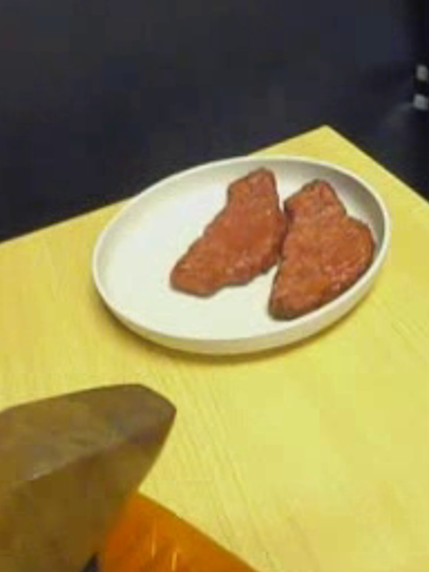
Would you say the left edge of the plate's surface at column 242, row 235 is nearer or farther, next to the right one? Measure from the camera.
Farther
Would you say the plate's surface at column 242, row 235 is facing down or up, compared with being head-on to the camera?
Up
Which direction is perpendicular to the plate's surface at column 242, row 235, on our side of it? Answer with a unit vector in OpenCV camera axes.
[-0.30, -0.68, -0.67]
